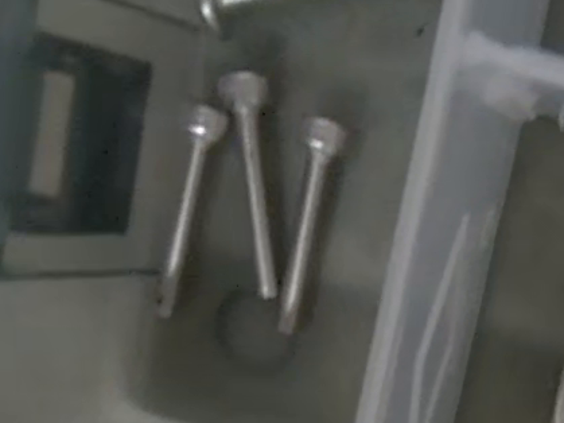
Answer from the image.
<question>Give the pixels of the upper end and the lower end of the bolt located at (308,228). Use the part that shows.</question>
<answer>(329,119) and (288,335)</answer>
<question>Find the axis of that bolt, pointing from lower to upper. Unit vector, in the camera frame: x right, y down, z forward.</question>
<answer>[0.20, -0.96, -0.20]</answer>
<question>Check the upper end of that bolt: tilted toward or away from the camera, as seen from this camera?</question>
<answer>toward the camera</answer>
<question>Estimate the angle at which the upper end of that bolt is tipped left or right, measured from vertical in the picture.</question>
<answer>right by 11 deg</answer>
